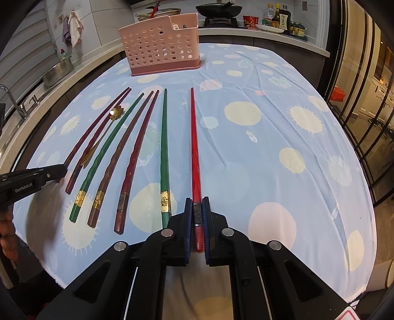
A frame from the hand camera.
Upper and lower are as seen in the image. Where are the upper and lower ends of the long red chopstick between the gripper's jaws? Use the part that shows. (x=192, y=87) and (x=199, y=252)
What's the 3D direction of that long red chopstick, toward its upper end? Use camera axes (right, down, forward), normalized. (-0.04, -0.78, 0.63)
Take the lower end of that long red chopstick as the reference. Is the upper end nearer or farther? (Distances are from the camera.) farther
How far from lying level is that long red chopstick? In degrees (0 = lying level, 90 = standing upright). 2 degrees
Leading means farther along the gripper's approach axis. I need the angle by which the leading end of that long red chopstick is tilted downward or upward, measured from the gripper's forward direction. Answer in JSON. {"direction": "up", "degrees": 38}
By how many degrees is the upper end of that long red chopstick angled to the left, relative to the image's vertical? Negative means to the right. 3
